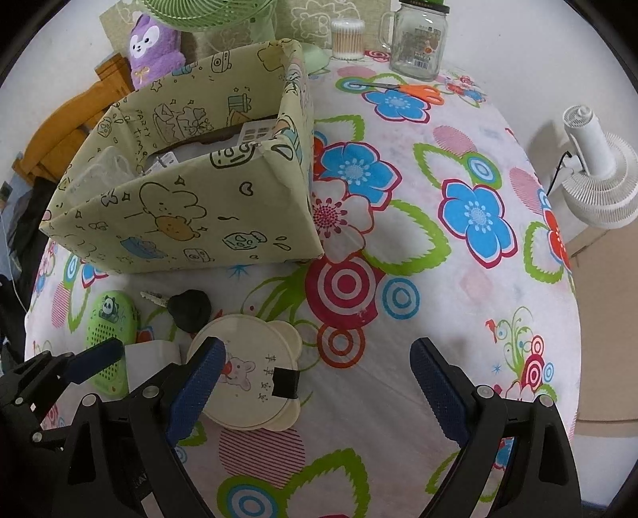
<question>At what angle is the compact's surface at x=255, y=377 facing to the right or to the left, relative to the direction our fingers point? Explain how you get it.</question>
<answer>Normal (right, down, forward): [-0.05, -0.41, -0.91]
Fingers: [-0.01, -0.20, 0.98]
Result: Left by 4°.</answer>
